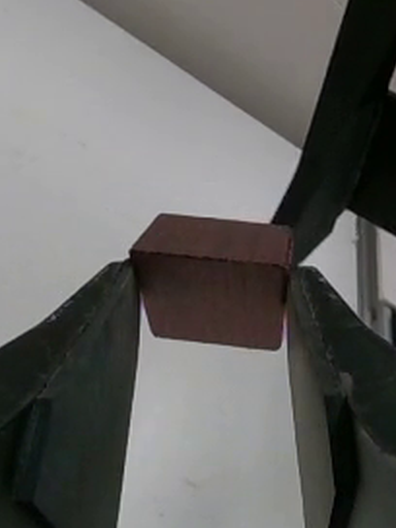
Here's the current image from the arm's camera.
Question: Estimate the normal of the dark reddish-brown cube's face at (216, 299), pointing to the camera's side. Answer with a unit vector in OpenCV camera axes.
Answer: x=-0.15, y=0.79, z=-0.59

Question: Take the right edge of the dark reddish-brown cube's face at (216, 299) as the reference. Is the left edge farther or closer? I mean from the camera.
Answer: farther

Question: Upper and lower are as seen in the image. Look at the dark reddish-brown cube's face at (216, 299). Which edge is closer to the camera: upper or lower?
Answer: upper

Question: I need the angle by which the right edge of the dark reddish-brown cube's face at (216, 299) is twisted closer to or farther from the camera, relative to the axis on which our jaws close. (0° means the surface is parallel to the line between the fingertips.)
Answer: 7 degrees closer

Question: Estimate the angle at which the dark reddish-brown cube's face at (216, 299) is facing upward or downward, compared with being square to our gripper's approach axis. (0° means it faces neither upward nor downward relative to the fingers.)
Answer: 3 degrees up

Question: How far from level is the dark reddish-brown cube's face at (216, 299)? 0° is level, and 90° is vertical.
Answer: 85 degrees

